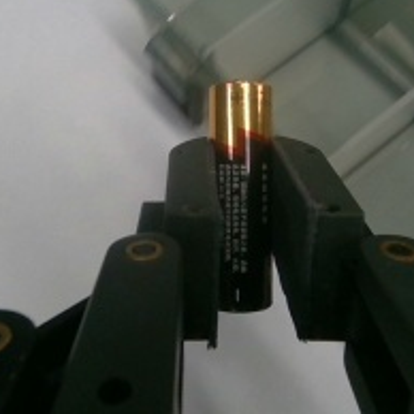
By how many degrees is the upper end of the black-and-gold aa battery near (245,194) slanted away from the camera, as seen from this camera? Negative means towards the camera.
4
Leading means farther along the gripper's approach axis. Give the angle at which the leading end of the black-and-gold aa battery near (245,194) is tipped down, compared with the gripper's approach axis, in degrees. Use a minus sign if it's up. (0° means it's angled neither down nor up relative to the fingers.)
-63
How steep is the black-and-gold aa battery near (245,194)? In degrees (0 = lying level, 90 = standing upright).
10°
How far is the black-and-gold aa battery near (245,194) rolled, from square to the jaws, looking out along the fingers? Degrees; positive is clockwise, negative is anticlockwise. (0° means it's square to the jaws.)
0
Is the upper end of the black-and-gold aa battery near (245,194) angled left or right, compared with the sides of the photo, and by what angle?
1° left
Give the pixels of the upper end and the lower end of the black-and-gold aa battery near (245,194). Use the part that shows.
(244,81) and (246,310)
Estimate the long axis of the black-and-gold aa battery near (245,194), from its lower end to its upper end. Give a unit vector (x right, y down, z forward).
[0.00, -1.00, 0.05]
